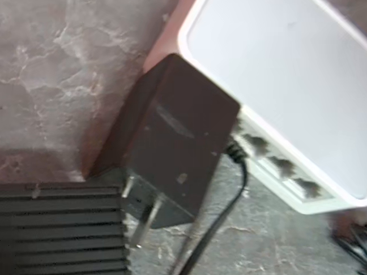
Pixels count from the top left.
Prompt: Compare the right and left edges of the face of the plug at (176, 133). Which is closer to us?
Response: The left edge.

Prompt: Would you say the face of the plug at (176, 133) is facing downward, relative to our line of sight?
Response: Nope.

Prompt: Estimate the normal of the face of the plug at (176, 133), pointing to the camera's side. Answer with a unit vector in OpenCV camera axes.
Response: (0.61, -0.31, -0.73)

